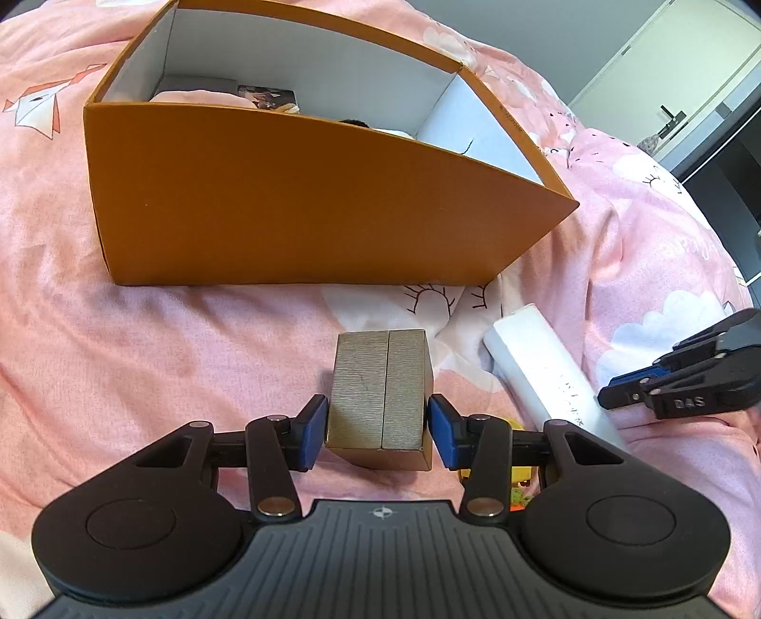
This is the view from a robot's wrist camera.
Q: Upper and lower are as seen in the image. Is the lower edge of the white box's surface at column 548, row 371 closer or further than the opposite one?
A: Closer.
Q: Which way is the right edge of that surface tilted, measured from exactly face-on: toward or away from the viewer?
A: Away.
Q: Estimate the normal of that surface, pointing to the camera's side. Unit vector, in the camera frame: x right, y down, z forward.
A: (0.11, -0.54, -0.84)
